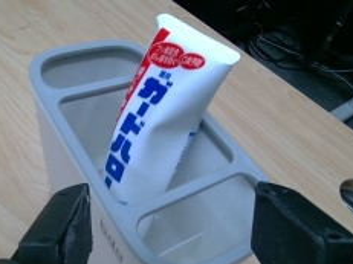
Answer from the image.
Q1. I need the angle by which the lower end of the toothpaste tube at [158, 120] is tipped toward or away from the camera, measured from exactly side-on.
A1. 11° away

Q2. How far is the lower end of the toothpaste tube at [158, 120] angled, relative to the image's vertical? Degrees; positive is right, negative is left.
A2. -25

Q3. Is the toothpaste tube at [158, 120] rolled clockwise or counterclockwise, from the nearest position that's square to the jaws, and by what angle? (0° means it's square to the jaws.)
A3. 24° clockwise

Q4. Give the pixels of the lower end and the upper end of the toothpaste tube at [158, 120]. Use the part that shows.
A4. [120, 200] and [200, 31]

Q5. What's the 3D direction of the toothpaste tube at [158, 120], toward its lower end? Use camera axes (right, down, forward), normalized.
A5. x=-0.44, y=0.88, z=0.18

